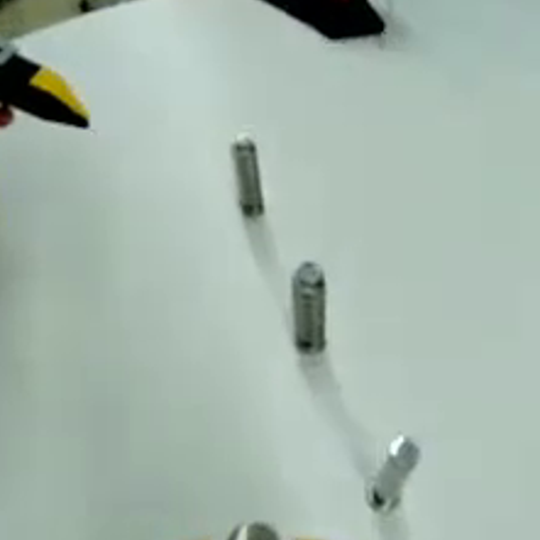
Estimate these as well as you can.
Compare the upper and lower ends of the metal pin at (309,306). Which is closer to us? upper
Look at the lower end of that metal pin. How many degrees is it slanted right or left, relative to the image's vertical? 0°
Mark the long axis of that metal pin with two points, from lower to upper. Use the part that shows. (309,350) and (308,262)
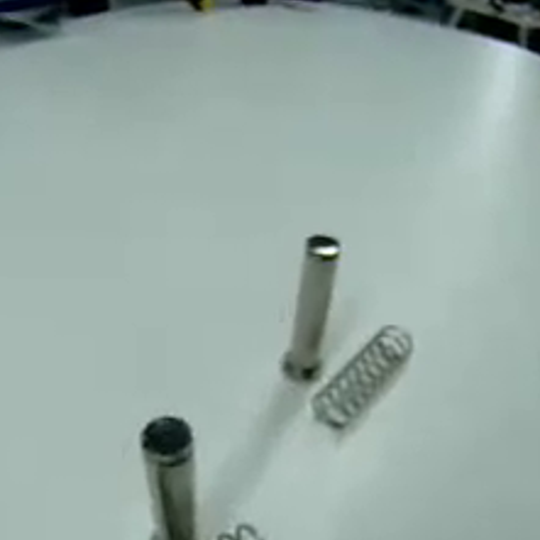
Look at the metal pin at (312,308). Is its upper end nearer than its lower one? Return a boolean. true
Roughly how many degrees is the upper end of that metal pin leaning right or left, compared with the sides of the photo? 10° right
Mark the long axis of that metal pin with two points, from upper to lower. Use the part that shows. (325,235) and (299,380)
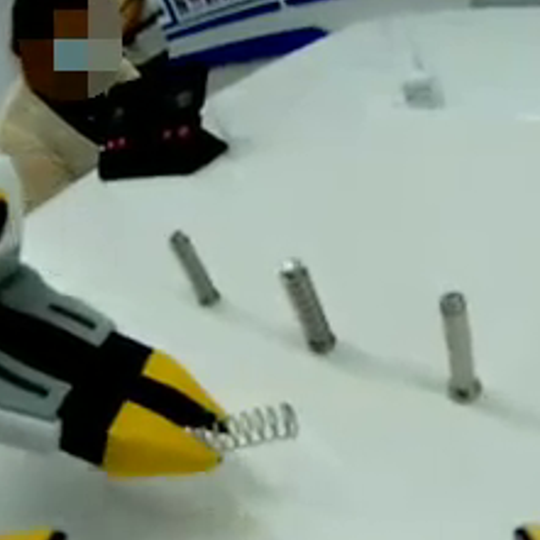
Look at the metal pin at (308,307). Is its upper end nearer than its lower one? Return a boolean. true
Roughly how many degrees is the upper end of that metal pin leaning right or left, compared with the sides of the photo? 22° left
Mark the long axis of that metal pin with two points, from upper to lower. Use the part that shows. (289,262) and (326,352)
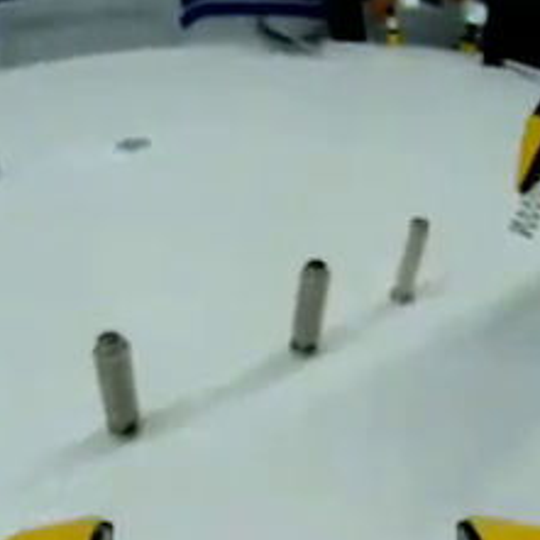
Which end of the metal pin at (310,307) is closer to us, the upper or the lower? upper
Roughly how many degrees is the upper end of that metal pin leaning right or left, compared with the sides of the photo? 9° right
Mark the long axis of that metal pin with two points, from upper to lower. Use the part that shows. (317,259) and (303,355)
